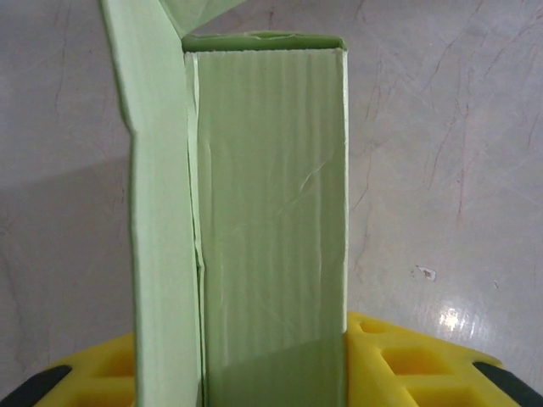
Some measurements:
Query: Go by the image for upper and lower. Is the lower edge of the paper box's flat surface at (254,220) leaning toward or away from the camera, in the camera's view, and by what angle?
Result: 3° away
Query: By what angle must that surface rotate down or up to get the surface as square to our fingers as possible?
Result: turn it 25° down
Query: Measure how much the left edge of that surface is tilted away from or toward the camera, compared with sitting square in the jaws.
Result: 0°
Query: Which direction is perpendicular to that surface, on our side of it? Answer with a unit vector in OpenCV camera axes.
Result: (0.02, 0.01, -1.00)
